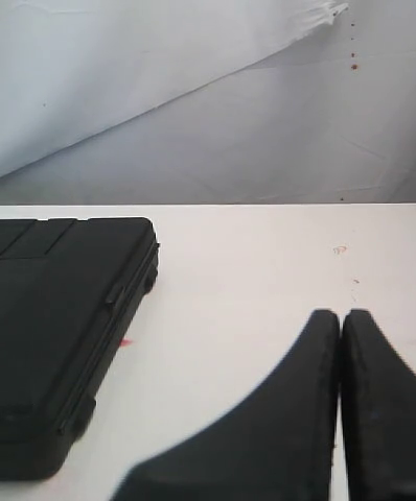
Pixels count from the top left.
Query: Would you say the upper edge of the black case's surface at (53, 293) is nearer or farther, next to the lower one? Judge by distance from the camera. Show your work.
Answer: Normal (right, down, forward): x=-0.09, y=-0.88, z=-0.47
Result: farther
